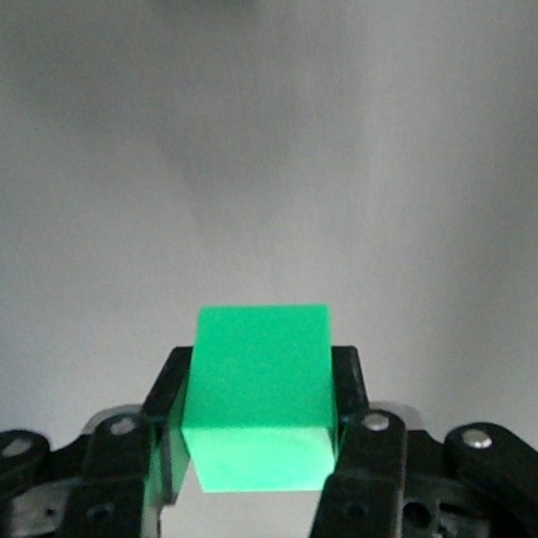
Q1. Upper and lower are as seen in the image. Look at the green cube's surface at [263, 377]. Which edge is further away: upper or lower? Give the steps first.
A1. Normal (right, down, forward): [-0.04, -0.65, -0.76]
Result: Upper.

